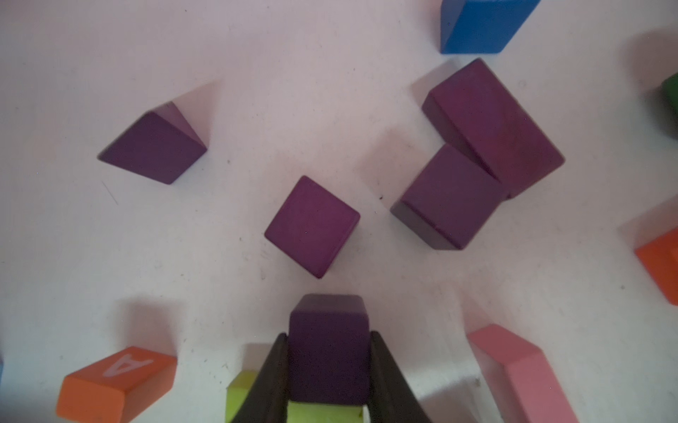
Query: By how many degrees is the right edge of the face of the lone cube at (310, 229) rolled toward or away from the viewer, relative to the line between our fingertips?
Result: Toward by 4 degrees
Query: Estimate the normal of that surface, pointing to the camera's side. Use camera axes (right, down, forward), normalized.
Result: (-0.03, -0.10, -0.99)
